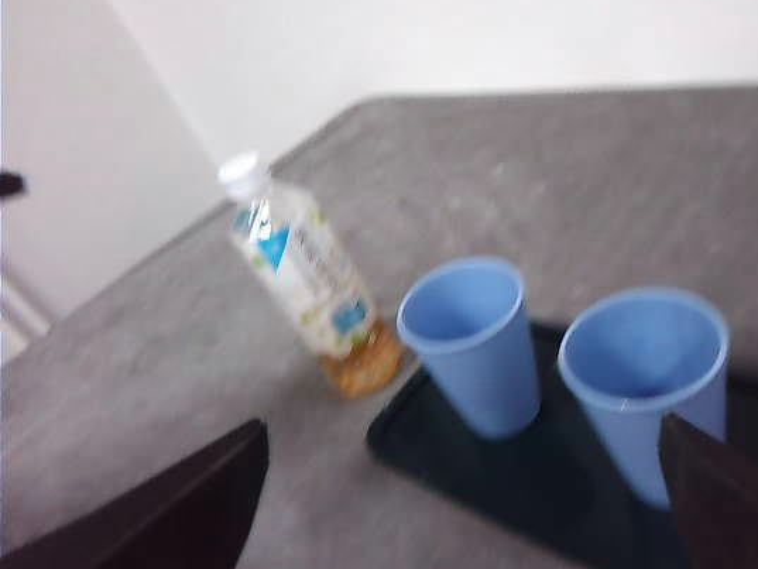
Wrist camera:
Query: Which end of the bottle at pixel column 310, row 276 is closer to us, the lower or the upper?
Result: upper
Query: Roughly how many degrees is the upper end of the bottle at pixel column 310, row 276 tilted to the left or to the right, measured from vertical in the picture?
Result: left by 31 degrees
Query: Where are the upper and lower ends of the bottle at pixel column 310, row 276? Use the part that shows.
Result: column 236, row 156 and column 378, row 388
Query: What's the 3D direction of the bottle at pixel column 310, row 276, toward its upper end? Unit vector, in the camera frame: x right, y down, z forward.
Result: (-0.42, -0.78, -0.45)
